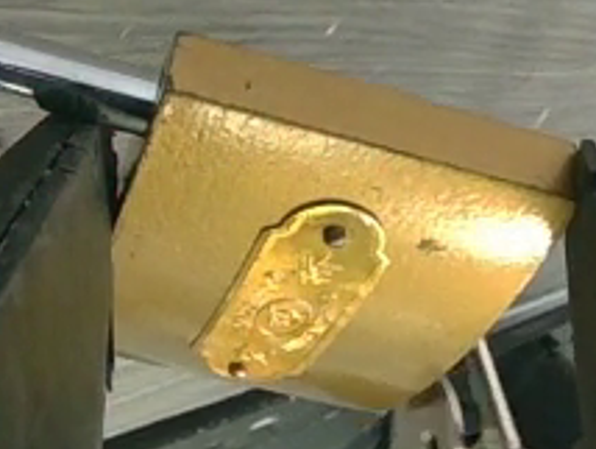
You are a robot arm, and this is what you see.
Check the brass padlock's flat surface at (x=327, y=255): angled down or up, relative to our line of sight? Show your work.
Normal (right, down, forward): [-0.03, 0.72, -0.69]
Result: down
